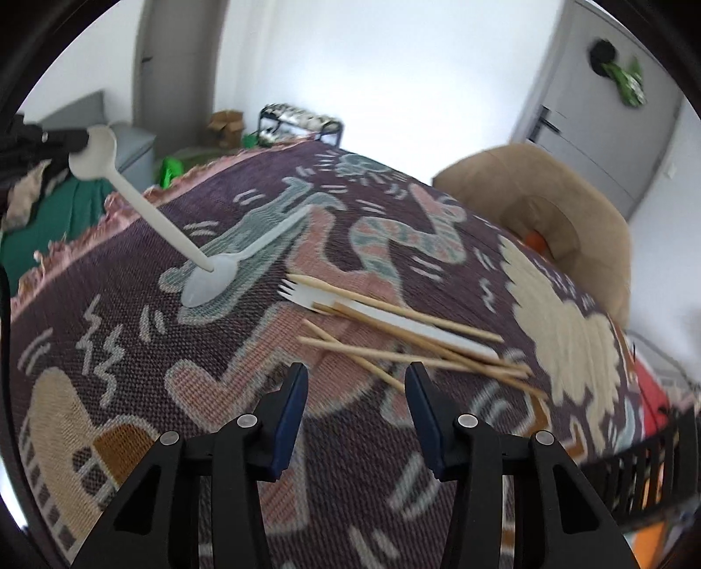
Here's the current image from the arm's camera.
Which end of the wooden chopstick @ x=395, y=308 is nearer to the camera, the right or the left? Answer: left
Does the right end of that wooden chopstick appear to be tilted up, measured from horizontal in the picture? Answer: no
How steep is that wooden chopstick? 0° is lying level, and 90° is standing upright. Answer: 3°
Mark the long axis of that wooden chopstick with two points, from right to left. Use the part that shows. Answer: x=503, y=341 and x=286, y=275
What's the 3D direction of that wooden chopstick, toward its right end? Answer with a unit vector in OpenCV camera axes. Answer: (0.95, 0.29, 0.09)
